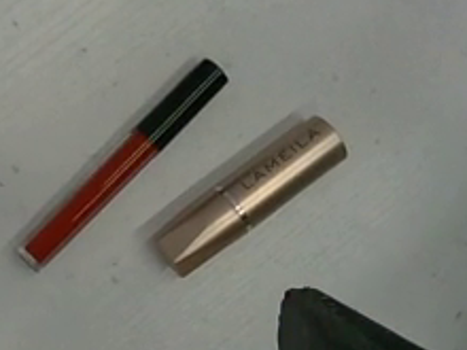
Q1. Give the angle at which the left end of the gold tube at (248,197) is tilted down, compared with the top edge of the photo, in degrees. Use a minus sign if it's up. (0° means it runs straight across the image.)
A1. 37

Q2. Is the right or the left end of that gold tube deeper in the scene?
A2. the right end

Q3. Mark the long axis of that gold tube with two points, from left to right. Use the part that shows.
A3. (165,261) and (335,131)

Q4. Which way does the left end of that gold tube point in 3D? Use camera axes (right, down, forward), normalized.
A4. x=-0.77, y=0.60, z=-0.22

